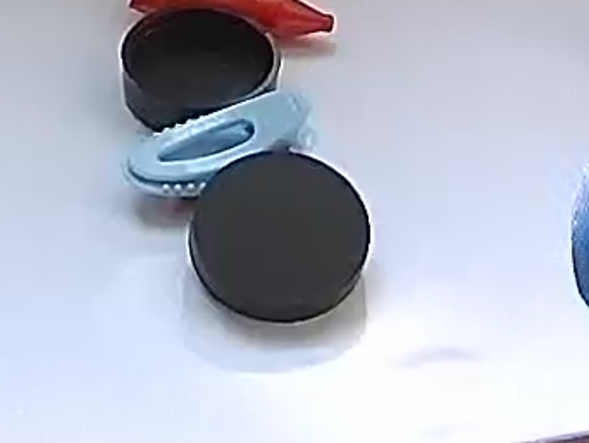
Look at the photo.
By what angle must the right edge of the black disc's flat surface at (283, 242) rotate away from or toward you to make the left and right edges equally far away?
turn it toward me by 7°

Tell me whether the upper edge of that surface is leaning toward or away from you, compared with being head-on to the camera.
away

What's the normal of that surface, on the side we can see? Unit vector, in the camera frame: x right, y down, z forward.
x=0.11, y=-0.48, z=-0.87

